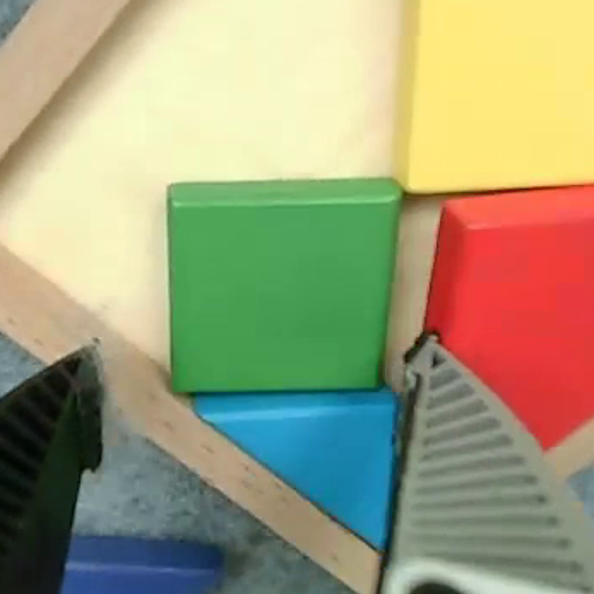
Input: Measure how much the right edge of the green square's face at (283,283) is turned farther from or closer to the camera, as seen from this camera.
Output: 7° farther.
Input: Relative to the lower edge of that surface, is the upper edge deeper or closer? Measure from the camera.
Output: Closer.
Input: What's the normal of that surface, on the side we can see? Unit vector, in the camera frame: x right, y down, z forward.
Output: (0.13, 0.46, -0.88)
